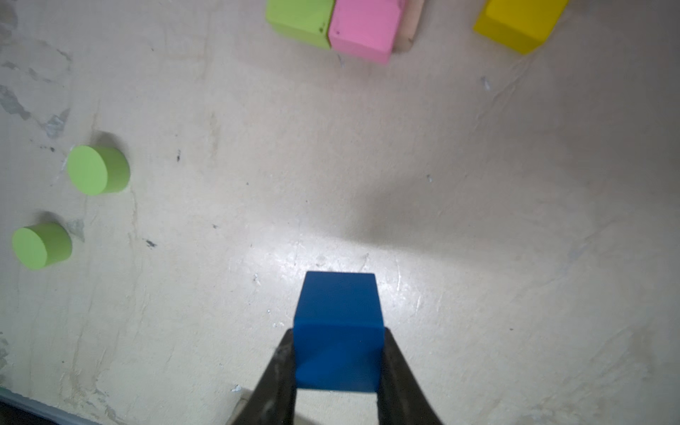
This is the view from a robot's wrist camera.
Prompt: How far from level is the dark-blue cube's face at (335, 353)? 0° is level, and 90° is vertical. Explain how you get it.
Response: Normal (right, down, forward): (-0.02, 0.25, -0.97)
Up: (-0.13, 0.21, -0.97)
Result: 7°

